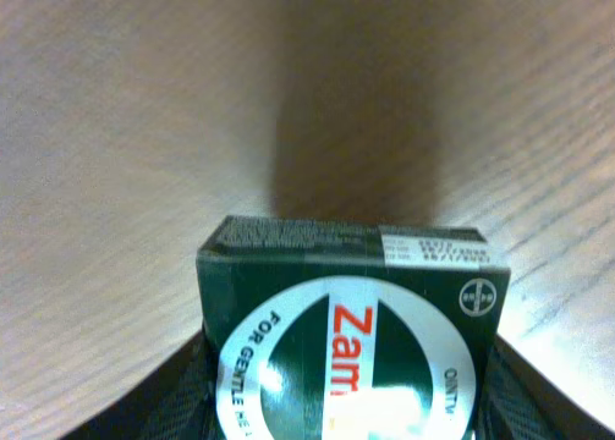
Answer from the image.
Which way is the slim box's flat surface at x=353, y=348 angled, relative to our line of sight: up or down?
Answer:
down
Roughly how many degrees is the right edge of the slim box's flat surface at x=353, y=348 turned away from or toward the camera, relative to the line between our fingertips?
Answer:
2 deg away from the camera
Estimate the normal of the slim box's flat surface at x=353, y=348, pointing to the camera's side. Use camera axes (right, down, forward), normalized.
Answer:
(-0.08, 0.23, -0.97)
